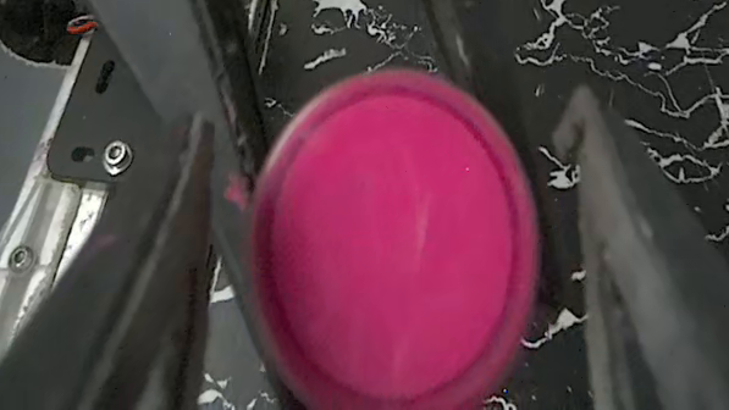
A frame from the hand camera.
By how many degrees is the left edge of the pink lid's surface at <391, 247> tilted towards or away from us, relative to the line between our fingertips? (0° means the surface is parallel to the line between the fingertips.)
Away from us by 3 degrees.
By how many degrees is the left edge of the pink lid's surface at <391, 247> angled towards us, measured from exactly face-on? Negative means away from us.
-3
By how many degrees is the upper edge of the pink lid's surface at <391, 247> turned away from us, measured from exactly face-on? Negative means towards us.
-9
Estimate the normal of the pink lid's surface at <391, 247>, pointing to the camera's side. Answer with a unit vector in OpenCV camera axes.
(-0.08, 0.12, -0.99)
